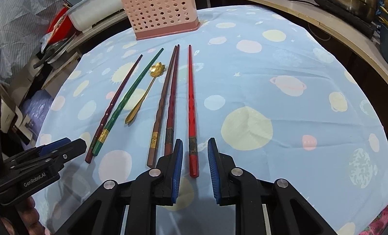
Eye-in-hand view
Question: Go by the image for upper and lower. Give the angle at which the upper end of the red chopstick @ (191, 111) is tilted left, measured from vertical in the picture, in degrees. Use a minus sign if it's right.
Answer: 2

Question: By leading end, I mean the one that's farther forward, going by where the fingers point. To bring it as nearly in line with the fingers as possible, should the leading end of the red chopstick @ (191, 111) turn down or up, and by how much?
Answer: turn it 34 degrees down

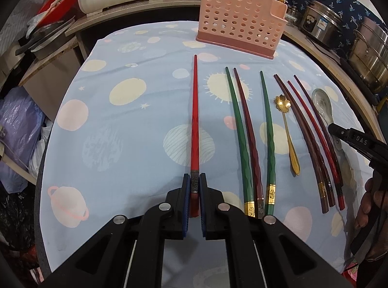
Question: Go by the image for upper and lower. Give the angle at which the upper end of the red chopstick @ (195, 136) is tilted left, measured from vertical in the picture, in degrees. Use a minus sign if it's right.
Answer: 0

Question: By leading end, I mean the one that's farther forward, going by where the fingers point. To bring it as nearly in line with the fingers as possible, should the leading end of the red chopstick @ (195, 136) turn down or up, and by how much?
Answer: turn it 42 degrees down

